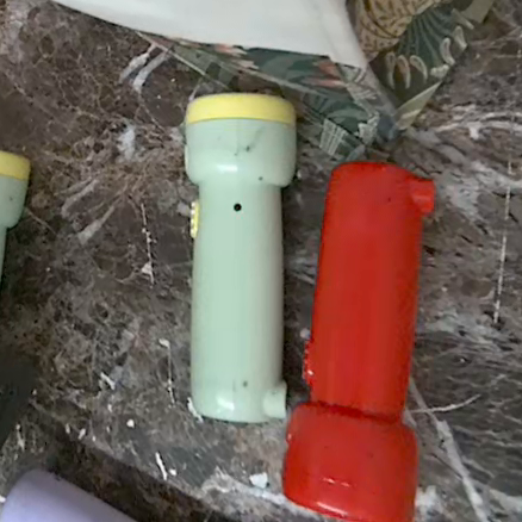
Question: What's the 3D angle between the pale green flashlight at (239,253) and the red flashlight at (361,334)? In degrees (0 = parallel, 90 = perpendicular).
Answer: 11°

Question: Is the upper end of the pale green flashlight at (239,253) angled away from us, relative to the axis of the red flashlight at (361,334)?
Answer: no

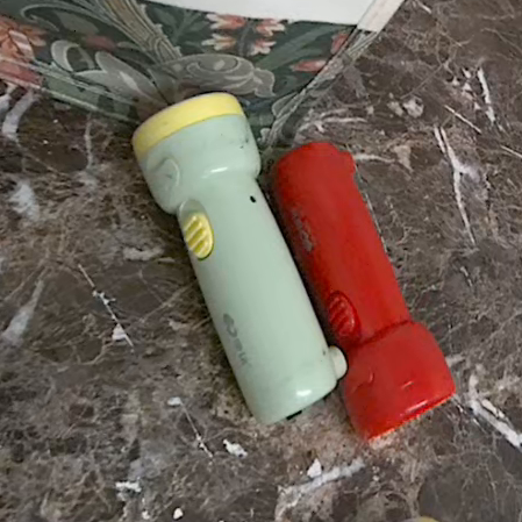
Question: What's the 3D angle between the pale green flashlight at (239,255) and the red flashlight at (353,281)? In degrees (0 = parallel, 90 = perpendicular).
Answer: 13°

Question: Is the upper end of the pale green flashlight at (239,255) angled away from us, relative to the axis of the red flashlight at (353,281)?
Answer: no

